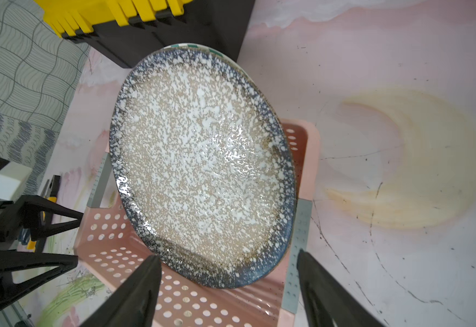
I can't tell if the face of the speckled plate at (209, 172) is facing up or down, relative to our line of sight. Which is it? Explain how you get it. Normal (right, down, forward): x=-0.44, y=0.25, z=-0.86
Result: down
